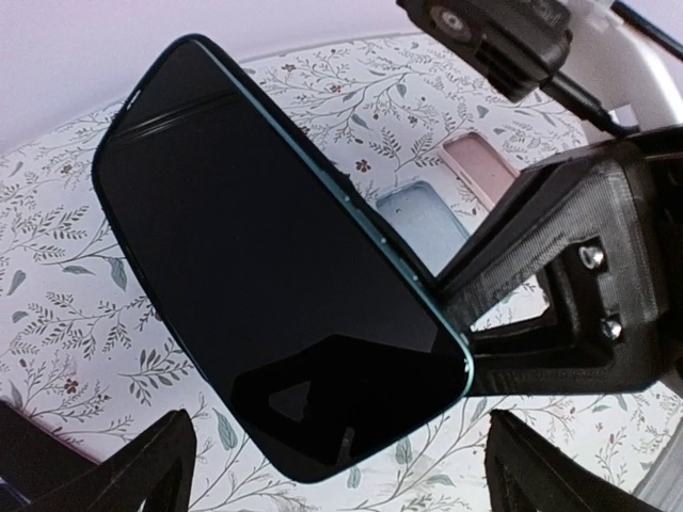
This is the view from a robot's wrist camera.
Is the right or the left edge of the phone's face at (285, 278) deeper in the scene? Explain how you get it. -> Normal (right, down, forward): x=-0.31, y=0.04, z=-0.95
Result: Left.
